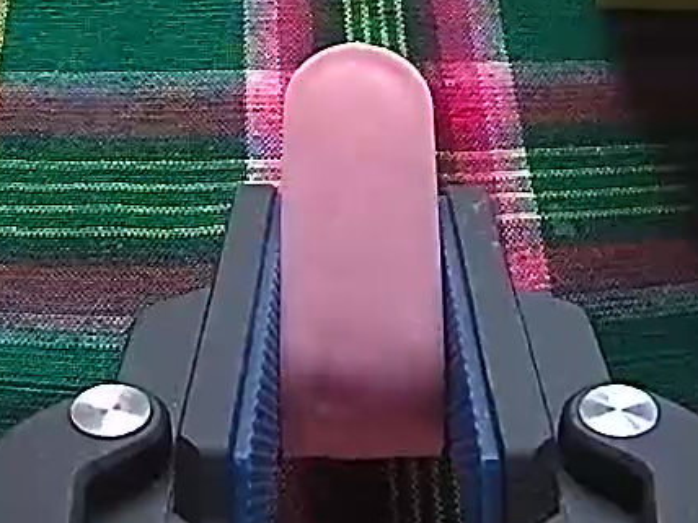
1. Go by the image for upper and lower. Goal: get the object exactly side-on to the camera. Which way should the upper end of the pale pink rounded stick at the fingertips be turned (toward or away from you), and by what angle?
Turn it 10 degrees toward me.
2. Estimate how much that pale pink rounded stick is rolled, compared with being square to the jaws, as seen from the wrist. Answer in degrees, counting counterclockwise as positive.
0
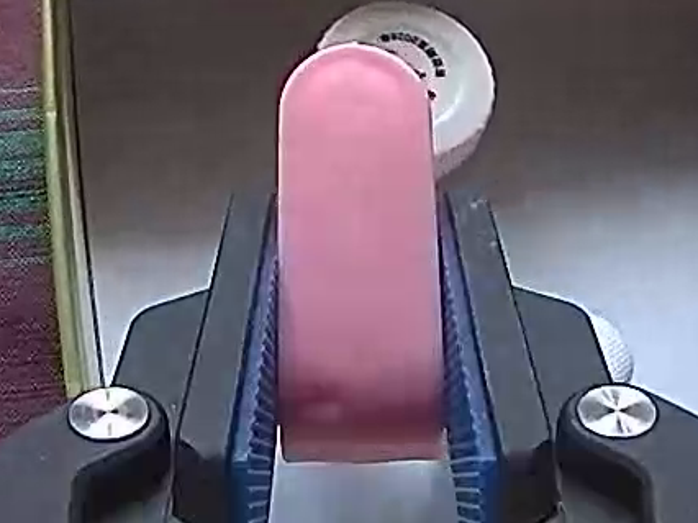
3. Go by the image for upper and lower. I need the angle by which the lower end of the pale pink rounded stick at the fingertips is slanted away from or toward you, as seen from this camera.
3 degrees toward.
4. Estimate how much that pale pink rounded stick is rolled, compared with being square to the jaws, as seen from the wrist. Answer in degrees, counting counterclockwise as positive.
1
